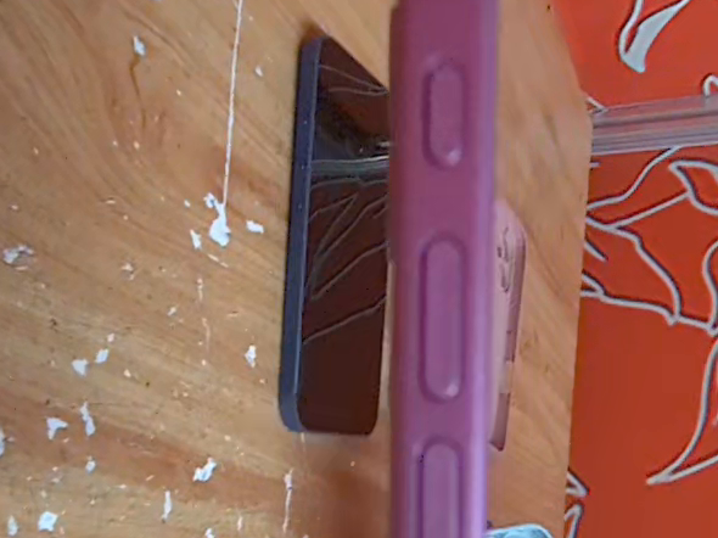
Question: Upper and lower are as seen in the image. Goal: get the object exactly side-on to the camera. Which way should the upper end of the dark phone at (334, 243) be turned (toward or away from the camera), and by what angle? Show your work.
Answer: Ends: upper (342, 38); lower (327, 433)
Axis, lower to upper (right, down, forward): [0.04, -0.99, 0.15]
Result: turn it toward the camera by 11°

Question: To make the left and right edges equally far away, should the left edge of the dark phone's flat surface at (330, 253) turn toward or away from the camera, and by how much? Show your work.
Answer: Normal (right, down, forward): [0.88, -0.03, -0.47]
Result: turn it away from the camera by 60°

